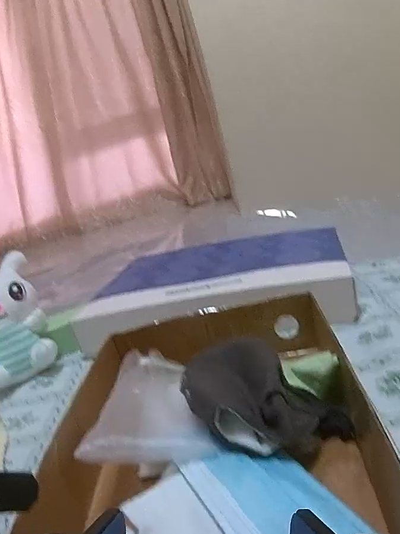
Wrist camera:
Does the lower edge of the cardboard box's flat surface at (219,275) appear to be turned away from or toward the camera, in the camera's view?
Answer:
Toward.
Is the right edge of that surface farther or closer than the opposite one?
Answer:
Closer.
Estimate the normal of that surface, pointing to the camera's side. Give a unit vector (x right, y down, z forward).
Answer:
(-0.24, -0.93, -0.26)
